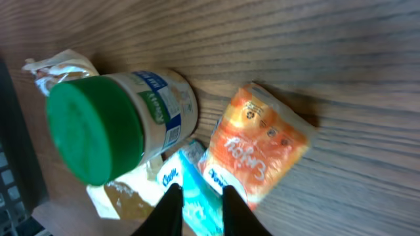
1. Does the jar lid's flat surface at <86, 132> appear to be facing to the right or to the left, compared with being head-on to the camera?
left
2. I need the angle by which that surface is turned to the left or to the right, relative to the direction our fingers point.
left by 31°
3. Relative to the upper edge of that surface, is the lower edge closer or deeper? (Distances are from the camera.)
deeper
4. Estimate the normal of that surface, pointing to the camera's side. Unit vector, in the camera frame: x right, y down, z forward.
[-0.51, 0.27, -0.82]
